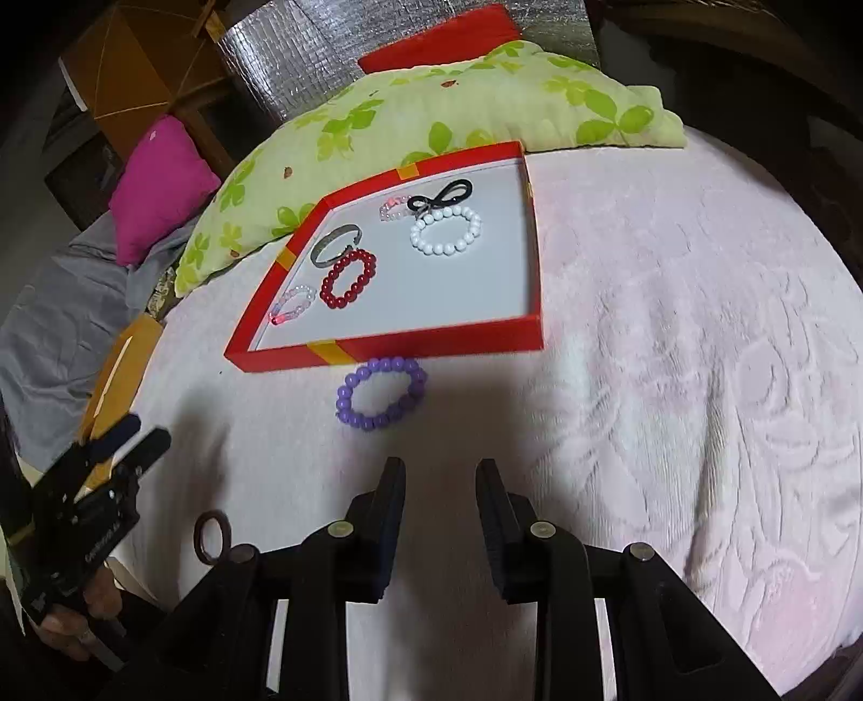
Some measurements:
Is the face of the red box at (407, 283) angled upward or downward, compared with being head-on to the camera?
up
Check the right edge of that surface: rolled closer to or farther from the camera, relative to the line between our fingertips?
closer
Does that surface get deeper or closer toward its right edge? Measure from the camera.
closer
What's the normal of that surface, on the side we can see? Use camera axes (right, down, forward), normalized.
[-0.34, -0.55, -0.76]
